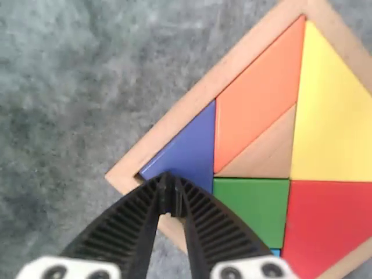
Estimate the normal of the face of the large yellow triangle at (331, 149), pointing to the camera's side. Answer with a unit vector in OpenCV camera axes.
[-0.02, 0.18, -0.98]
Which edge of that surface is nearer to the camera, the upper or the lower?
The upper edge
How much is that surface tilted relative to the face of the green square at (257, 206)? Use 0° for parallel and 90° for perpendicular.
4°
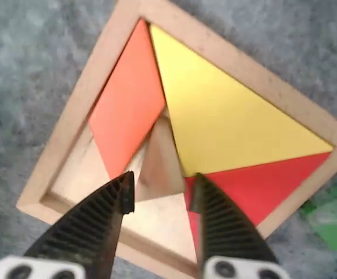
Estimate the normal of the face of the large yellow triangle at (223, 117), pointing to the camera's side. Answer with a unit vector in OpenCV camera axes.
[0.01, 0.37, -0.93]
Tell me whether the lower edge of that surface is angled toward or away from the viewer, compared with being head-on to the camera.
Away from the viewer
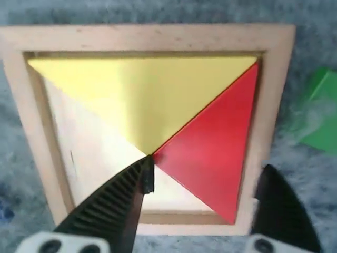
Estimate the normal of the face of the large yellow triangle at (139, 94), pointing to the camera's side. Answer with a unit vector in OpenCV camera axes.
[-0.07, 0.47, -0.88]
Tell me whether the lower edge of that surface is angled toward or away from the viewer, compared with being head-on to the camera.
Away from the viewer
